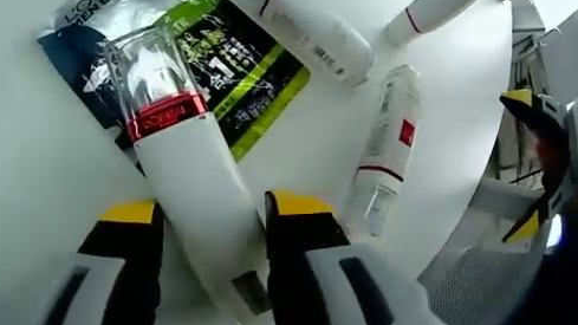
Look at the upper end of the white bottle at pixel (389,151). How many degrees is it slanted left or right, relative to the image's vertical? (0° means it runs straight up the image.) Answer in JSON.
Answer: {"direction": "right", "degrees": 16}
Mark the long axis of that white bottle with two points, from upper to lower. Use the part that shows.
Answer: (405,65) and (357,232)
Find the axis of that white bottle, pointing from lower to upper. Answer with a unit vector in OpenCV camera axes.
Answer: x=0.38, y=-0.92, z=0.06
